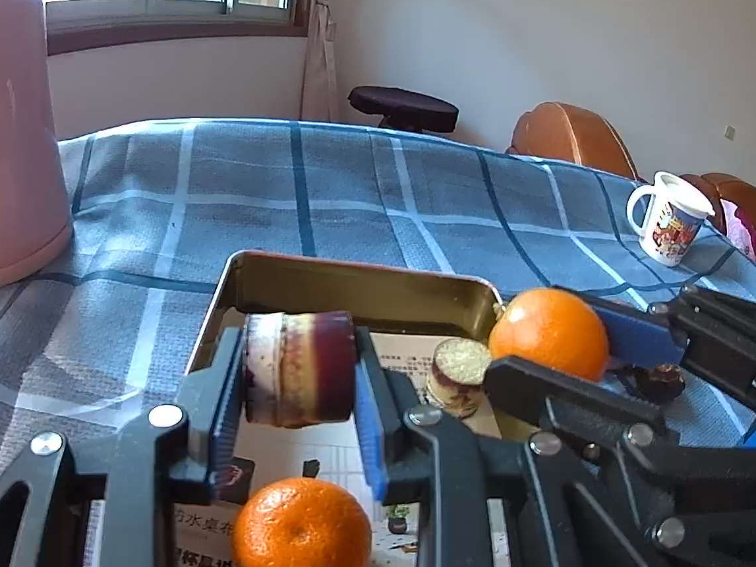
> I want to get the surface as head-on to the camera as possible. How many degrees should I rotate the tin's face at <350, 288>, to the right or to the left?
Turn it 2 degrees left
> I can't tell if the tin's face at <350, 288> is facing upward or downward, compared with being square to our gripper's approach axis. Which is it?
Down
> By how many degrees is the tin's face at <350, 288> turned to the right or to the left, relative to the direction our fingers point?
6 degrees left
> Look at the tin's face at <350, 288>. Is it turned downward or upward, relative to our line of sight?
Down
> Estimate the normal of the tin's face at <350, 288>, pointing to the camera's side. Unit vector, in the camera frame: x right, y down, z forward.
[0.08, 0.63, -0.78]
